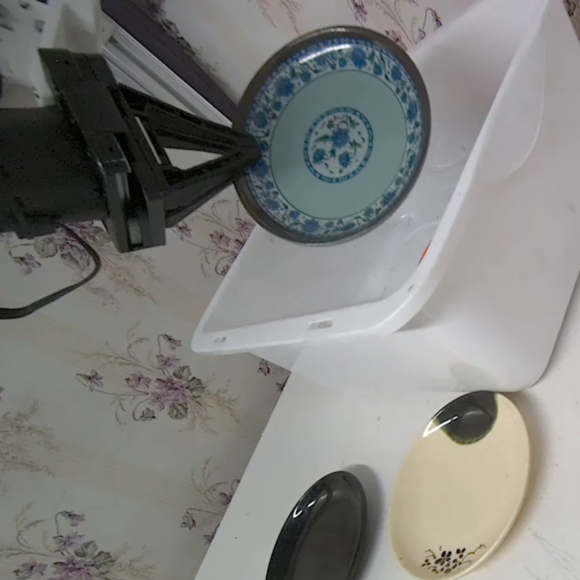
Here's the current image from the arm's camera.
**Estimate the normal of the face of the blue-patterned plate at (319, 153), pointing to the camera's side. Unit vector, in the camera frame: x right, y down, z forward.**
x=-0.48, y=-0.16, z=-0.86

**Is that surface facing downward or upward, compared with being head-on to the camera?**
Upward.

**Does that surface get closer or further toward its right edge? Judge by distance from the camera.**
Closer.

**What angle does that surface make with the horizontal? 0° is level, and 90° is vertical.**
46°.

